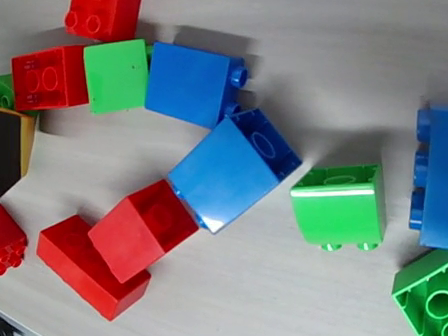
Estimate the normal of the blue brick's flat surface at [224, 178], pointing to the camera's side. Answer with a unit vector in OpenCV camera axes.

(-0.45, 0.22, -0.87)

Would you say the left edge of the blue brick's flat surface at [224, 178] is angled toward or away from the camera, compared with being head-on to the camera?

away

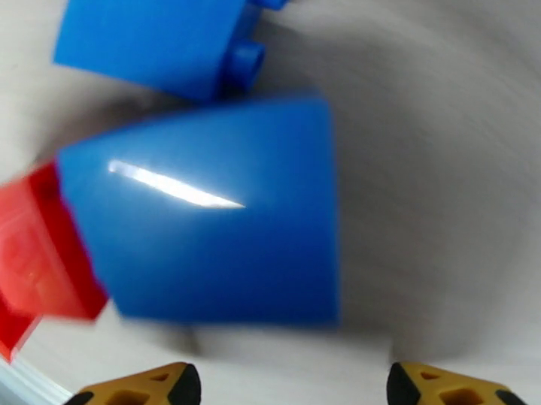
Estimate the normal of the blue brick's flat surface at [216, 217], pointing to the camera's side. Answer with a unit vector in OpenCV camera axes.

(-0.14, 0.39, -0.91)

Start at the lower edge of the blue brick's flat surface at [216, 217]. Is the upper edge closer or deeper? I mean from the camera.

closer

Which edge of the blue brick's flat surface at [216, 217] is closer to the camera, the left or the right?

right

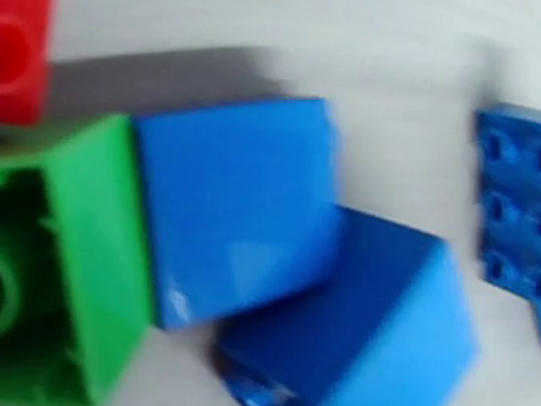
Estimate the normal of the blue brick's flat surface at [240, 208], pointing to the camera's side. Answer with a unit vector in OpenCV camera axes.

(0.64, 0.13, -0.75)

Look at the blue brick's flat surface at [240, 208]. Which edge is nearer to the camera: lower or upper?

upper

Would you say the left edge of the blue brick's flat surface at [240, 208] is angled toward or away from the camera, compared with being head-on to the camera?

toward

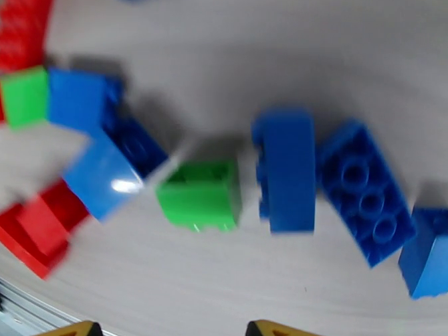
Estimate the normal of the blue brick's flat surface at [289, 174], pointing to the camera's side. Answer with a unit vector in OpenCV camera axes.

(-0.16, 0.29, -0.94)

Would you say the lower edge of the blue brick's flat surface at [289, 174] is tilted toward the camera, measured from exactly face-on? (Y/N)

N

